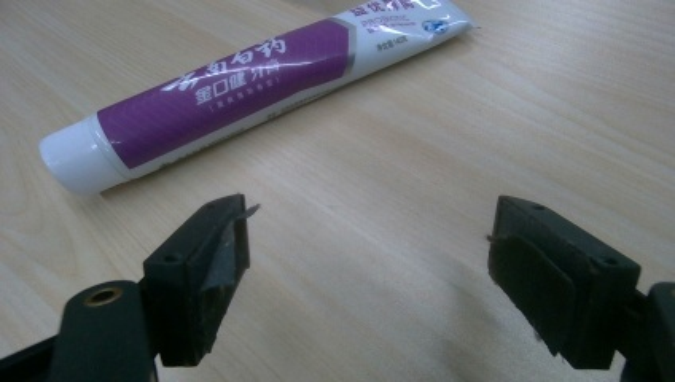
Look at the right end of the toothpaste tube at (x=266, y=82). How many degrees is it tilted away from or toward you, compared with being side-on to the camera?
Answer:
15 degrees away from me
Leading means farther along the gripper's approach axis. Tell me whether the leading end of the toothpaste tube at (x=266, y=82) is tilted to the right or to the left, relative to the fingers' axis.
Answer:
to the right
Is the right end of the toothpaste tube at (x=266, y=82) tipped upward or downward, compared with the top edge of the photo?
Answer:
upward
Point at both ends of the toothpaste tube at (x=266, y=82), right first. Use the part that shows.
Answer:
(x=467, y=2) and (x=50, y=171)
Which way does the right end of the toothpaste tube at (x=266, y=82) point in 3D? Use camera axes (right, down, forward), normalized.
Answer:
x=0.86, y=-0.44, z=0.24
